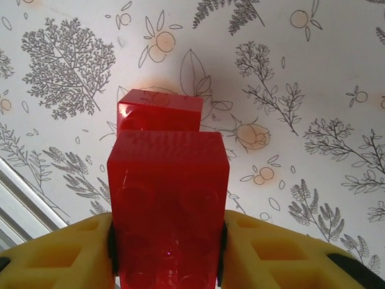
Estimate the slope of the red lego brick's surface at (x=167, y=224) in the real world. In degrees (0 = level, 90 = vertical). 9°.
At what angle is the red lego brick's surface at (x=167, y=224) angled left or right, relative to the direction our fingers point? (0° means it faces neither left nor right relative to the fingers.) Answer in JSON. {"direction": "left", "degrees": 3}
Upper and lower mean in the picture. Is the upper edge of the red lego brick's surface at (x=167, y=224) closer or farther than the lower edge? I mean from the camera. Closer.
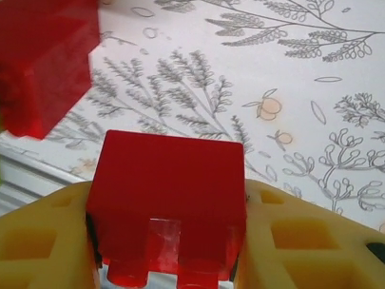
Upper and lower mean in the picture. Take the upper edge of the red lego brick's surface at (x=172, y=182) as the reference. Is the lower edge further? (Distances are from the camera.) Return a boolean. False
